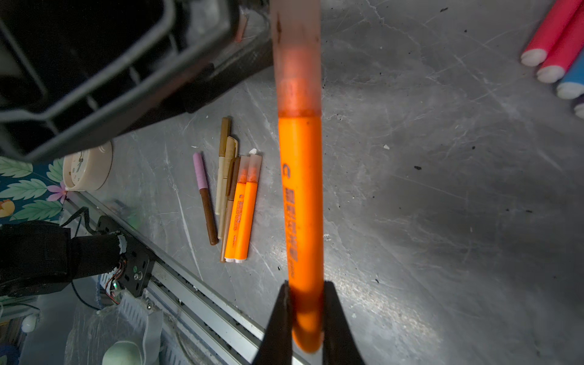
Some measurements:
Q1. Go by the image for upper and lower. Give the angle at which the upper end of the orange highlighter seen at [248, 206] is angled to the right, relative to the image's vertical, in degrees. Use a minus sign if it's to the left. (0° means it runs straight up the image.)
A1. 9

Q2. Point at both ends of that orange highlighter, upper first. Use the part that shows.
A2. [256, 154] and [239, 263]

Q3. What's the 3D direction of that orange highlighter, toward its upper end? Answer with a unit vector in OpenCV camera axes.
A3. [0.14, -0.99, 0.06]

